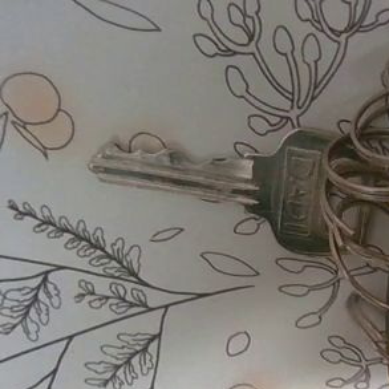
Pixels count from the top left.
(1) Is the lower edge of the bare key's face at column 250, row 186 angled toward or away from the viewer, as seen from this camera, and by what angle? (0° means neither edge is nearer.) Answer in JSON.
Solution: {"direction": "away", "degrees": 3}
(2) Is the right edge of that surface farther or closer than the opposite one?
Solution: Closer.
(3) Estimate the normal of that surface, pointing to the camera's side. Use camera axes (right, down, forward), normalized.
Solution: [-0.27, 0.08, -0.96]
